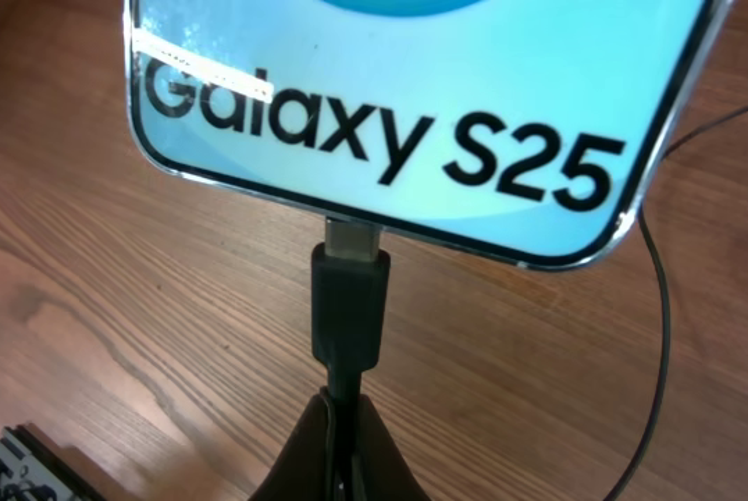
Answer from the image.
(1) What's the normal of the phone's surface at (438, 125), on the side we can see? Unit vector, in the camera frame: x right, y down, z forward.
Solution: (-0.18, 0.33, -0.93)
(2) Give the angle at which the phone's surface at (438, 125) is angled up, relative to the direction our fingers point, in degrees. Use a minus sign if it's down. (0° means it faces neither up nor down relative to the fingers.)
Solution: 5
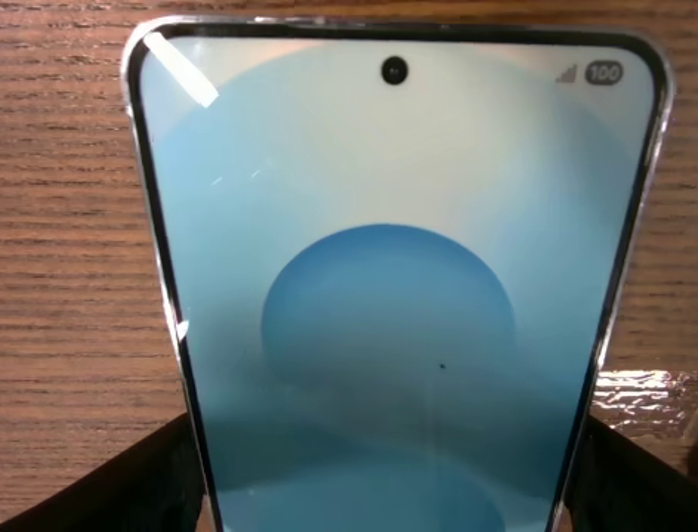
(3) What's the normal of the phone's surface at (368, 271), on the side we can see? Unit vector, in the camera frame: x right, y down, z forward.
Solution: (-0.07, 0.40, -0.91)
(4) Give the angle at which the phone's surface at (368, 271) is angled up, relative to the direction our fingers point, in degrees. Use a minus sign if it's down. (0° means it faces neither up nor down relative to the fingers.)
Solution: 2
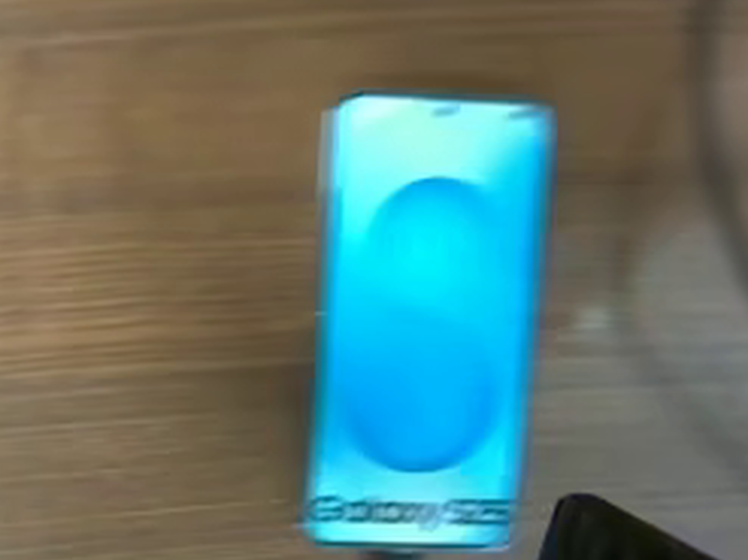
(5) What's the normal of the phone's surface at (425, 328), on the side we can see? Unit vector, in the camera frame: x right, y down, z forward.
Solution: (0.33, 0.16, -0.93)
